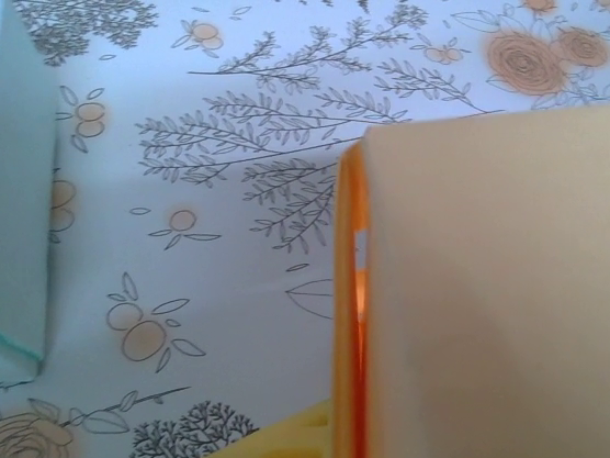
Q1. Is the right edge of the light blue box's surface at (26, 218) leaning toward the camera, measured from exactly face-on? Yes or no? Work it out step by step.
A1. Normal (right, down, forward): (0.98, -0.09, 0.20)
Result: No

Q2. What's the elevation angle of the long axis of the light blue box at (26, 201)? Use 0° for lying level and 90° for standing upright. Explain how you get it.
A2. Ends: upper (35, 10); lower (17, 381)
Axis, lower to upper (right, down, forward): (-0.17, -0.89, 0.43)
Up: (0.07, -0.48, -0.87)
Result: 2°

